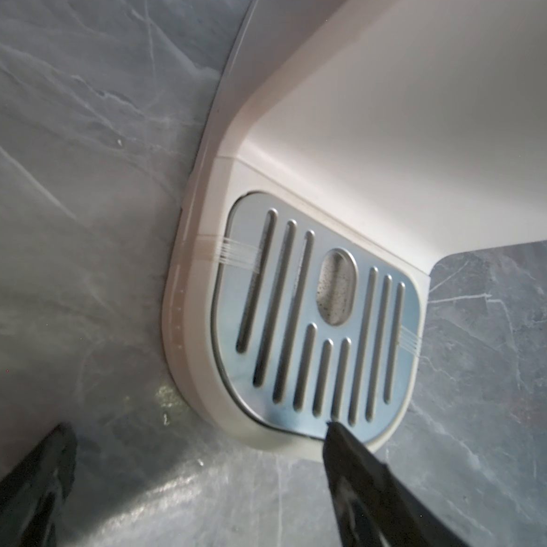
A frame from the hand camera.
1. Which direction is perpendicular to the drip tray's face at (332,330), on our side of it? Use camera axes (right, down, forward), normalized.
(0.62, -0.04, -0.78)
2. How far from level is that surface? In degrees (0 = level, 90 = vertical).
2 deg.
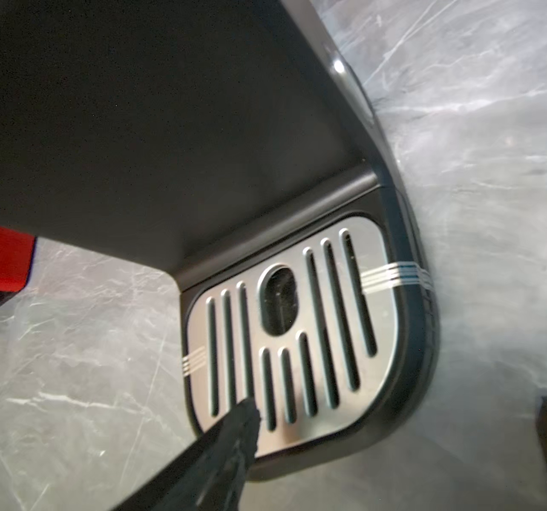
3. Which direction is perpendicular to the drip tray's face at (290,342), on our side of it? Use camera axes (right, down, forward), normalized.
(-0.68, -0.27, -0.68)
